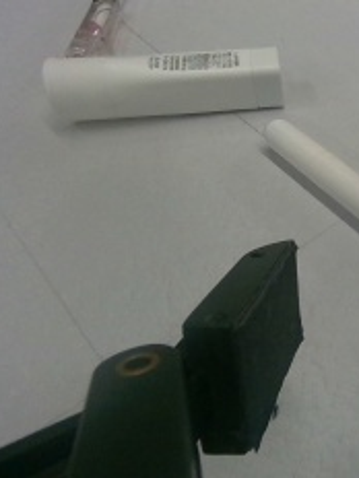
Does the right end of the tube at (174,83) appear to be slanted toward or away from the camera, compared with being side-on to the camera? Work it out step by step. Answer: Ends: right (281,74); left (46,94)
Axis, left to right (right, down, forward): (0.96, -0.16, -0.23)
Result: Toward
